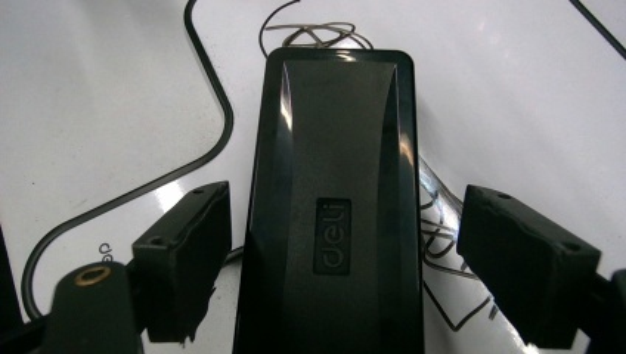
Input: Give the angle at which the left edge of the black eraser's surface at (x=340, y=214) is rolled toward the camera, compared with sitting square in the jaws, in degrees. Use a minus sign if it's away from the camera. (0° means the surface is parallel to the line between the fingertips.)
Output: -2
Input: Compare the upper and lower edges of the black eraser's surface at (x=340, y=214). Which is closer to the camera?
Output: Lower
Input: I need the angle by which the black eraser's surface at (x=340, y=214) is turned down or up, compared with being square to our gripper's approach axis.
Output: Up by 35°
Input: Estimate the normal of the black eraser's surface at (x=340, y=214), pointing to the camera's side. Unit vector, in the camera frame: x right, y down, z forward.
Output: (-0.03, -0.28, -0.96)
